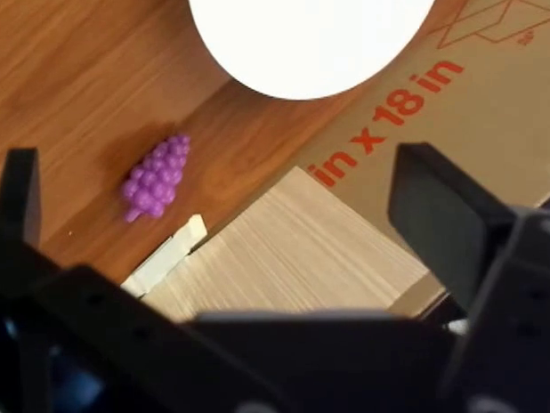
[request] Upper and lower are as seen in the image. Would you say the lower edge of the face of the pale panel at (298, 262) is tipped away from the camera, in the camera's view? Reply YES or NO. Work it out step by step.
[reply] Normal (right, down, forward): x=-0.45, y=-0.57, z=-0.69
Result: NO
